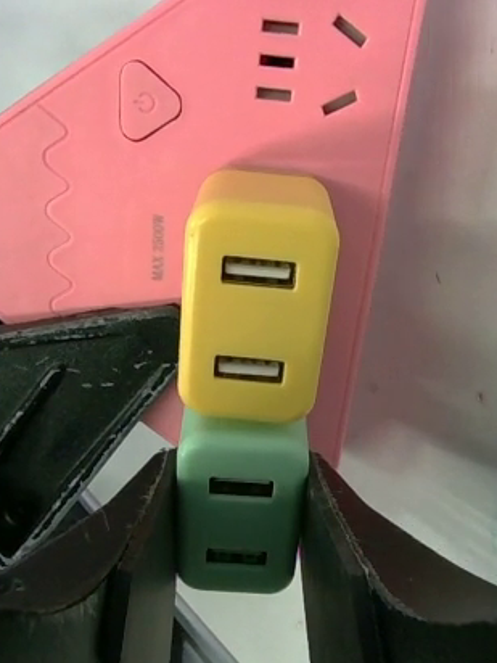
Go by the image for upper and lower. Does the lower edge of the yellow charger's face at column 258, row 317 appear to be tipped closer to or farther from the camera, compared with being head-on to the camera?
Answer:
farther from the camera
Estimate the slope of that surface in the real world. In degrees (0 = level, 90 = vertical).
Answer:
49 deg
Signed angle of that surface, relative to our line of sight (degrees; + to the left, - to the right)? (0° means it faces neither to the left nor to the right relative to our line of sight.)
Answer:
2
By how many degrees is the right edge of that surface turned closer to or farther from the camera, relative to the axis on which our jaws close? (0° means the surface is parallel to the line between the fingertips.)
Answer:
closer to the camera by 3 deg
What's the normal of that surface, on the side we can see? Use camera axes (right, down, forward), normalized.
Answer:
x=-0.05, y=0.26, z=-0.96
